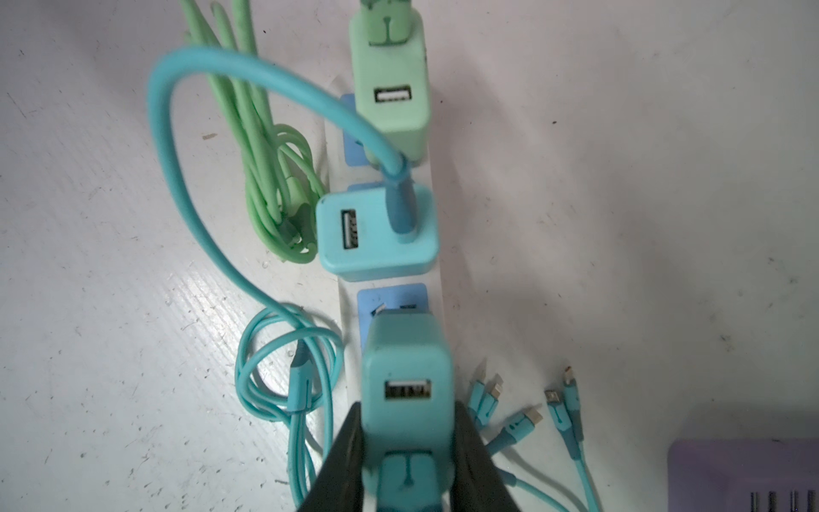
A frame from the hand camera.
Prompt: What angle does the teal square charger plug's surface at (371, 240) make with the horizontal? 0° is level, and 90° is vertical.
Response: 4 degrees

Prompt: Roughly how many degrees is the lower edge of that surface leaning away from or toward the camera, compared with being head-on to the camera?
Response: toward by 4 degrees

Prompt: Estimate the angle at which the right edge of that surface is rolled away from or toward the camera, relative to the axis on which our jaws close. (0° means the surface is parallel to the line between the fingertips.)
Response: toward by 2 degrees

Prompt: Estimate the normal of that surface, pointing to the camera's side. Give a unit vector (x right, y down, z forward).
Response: [-0.02, -0.03, -1.00]

